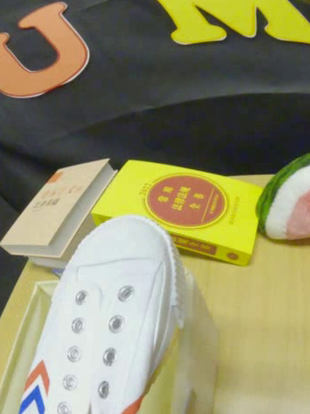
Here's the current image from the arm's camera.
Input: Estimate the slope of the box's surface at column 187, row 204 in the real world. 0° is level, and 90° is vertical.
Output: 23 deg
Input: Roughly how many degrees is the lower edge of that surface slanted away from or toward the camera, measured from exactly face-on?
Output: 43 deg toward
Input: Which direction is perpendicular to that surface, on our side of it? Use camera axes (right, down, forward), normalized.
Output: (-0.07, -0.67, -0.74)
